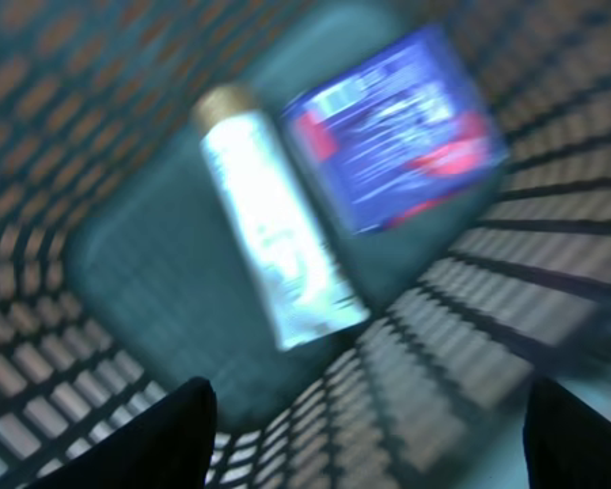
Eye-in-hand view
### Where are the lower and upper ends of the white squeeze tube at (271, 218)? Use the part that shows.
(317, 341) and (223, 86)

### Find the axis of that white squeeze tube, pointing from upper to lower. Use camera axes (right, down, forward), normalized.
[0.34, 0.94, -0.05]

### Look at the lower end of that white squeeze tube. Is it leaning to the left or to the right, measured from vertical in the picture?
To the right

